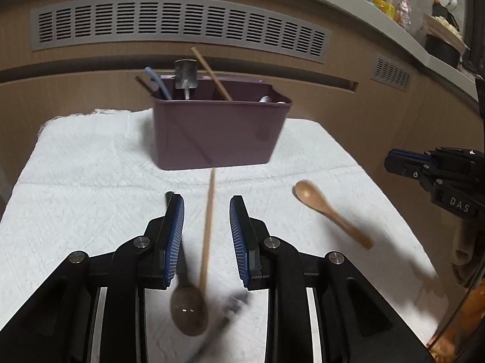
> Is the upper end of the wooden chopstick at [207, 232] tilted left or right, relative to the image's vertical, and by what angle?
right by 5 degrees
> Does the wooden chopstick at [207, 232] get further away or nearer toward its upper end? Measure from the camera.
further away
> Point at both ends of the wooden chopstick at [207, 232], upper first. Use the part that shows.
[213, 167] and [201, 296]
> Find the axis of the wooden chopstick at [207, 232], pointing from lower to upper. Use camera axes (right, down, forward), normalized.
x=-0.05, y=-0.70, z=0.71
